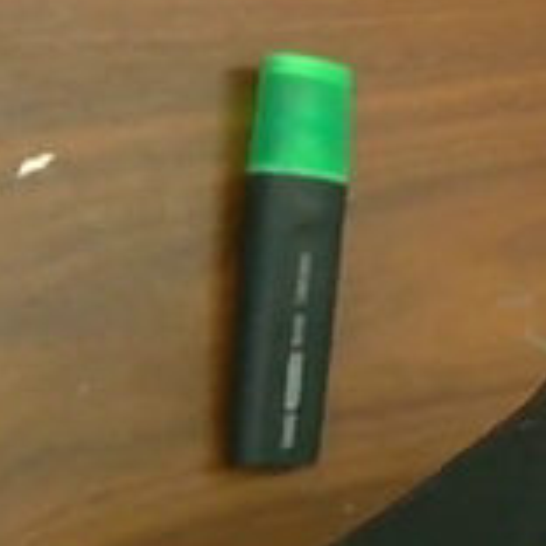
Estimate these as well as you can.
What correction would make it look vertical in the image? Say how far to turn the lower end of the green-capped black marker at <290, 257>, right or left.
turn it 5° right

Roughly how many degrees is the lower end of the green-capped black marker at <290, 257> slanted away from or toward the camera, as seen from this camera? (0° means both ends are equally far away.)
6° toward

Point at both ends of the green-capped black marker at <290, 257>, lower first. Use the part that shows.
<272, 467> and <308, 55>

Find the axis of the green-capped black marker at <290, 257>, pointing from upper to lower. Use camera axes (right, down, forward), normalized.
[-0.07, 0.99, -0.09]

